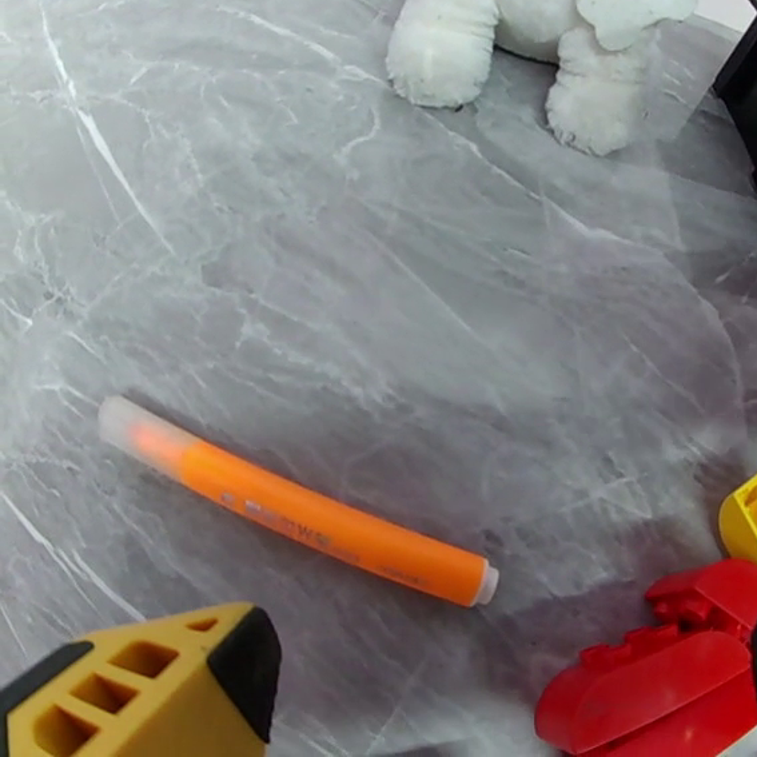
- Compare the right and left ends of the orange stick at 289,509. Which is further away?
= the left end
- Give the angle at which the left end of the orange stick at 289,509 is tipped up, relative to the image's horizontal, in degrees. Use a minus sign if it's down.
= 25
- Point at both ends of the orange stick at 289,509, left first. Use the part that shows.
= 100,408 and 495,589
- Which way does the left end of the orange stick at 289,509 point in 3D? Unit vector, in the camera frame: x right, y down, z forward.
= (-0.92, -0.37, 0.12)
